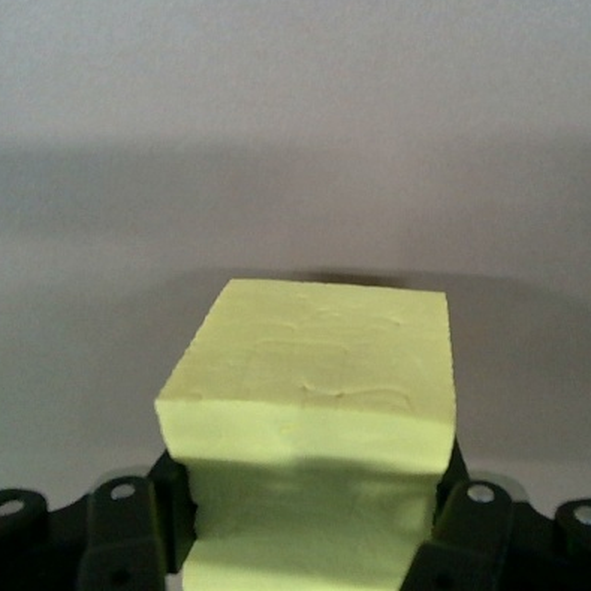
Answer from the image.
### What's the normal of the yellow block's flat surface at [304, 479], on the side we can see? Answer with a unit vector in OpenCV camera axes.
[-0.16, 0.43, -0.89]

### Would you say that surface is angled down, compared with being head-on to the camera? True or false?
True.

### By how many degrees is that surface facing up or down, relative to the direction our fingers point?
Down by 15°.

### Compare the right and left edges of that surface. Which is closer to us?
The right edge.

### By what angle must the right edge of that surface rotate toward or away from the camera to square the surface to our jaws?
Turn it away from the camera by 4°.

